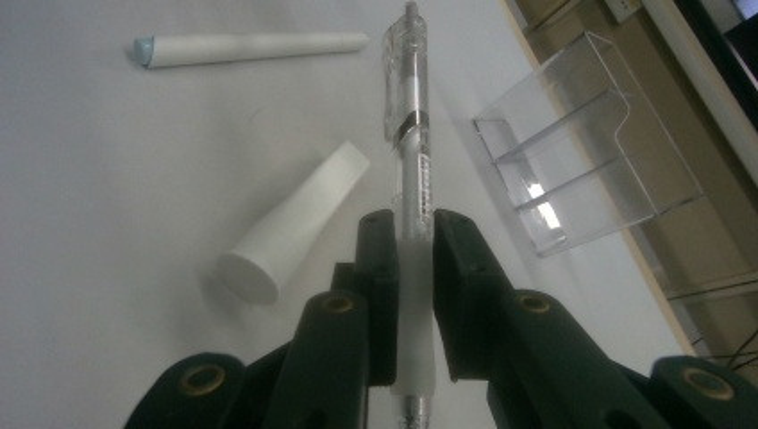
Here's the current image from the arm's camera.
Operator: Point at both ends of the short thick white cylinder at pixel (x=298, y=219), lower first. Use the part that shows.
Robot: (x=236, y=293) and (x=357, y=149)
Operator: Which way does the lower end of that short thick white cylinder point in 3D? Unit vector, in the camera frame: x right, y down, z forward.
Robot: [-0.37, 0.60, -0.71]
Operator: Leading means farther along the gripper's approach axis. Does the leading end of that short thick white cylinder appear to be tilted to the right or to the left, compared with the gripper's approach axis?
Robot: right
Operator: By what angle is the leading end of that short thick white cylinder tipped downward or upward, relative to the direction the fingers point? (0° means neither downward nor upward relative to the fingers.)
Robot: up by 22°
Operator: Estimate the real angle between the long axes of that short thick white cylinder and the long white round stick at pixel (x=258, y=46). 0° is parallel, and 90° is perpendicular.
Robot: 20°
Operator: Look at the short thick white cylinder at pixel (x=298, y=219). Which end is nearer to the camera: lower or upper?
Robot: lower
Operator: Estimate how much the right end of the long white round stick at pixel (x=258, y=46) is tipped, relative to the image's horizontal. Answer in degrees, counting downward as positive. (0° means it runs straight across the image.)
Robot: -3
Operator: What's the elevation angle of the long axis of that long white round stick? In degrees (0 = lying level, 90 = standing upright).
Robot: 0°
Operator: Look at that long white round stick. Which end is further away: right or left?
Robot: right
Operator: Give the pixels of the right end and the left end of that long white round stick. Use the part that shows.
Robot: (x=367, y=40) and (x=134, y=53)
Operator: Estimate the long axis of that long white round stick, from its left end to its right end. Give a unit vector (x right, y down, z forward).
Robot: [0.62, -0.35, 0.71]
